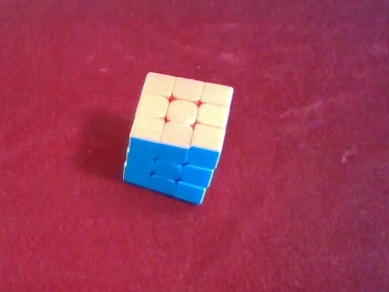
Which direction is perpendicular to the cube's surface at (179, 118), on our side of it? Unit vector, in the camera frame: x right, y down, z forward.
[0.12, -0.61, -0.79]

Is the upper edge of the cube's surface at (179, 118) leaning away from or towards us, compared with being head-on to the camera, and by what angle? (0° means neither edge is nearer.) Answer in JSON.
{"direction": "away", "degrees": 40}

